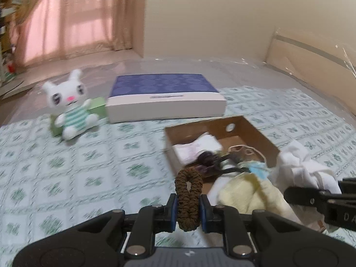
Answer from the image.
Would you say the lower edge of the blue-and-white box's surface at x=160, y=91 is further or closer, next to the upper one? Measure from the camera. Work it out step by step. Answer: Normal (right, down, forward): [0.05, -0.81, -0.59]
Result: closer
